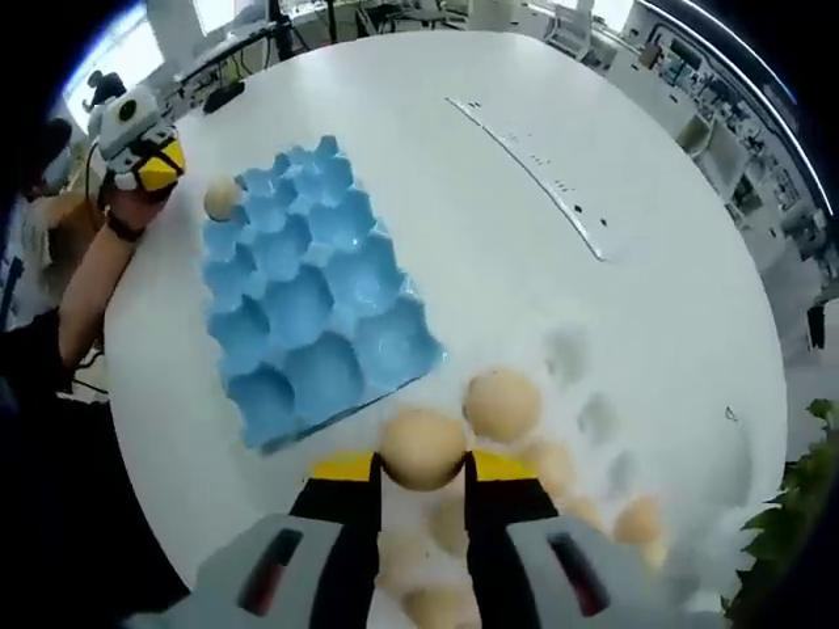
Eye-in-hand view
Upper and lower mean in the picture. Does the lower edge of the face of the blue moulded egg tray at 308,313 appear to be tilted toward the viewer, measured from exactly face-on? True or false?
True.

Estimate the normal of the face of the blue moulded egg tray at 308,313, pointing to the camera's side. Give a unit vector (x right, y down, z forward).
(0.03, -0.30, -0.95)

